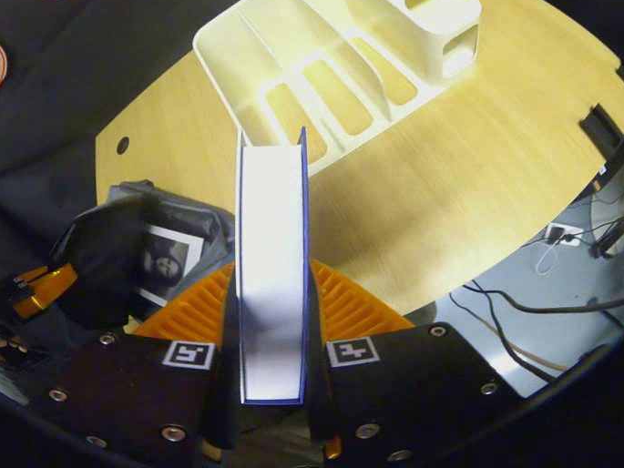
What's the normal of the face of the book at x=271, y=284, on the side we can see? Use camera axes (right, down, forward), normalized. [0.11, -0.13, -0.99]
